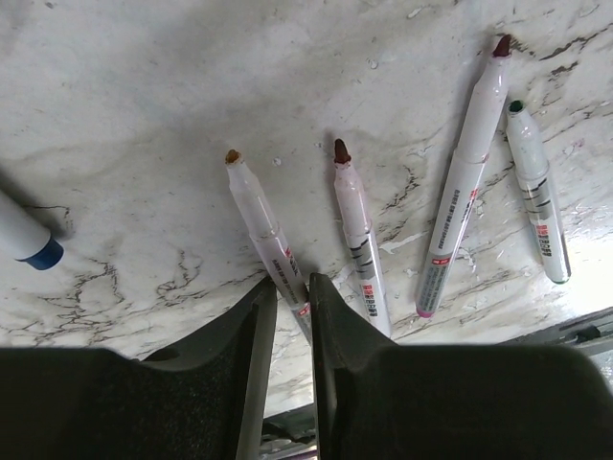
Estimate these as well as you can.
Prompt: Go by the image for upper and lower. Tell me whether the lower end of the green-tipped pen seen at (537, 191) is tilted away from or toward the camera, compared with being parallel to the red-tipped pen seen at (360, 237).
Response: away

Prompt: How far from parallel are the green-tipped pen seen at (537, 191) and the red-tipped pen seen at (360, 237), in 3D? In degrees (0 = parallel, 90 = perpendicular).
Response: 21°

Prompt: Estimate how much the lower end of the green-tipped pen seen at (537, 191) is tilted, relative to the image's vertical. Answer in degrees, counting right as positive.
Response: 14

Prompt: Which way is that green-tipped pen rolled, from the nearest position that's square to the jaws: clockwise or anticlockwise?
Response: anticlockwise

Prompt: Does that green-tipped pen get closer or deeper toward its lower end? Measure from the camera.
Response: deeper

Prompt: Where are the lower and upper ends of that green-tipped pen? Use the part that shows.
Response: (560, 283) and (513, 100)

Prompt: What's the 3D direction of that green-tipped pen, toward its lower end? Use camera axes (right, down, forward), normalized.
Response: [0.57, 0.46, 0.68]

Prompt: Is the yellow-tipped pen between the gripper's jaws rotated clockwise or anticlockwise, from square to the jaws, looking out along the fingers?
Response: anticlockwise

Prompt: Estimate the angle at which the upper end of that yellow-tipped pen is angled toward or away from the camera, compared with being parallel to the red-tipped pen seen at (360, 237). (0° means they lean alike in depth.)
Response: 0°

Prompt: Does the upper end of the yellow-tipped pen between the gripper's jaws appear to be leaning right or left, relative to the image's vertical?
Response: left

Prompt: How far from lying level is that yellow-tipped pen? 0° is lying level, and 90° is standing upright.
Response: 4°

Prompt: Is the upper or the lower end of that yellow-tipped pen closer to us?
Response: upper

